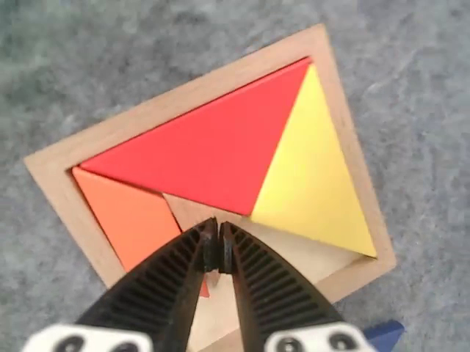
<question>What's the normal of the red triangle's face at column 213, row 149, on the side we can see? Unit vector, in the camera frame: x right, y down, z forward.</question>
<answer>(0.24, 0.18, -0.95)</answer>
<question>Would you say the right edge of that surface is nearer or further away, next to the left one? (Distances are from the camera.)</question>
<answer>Further away.</answer>
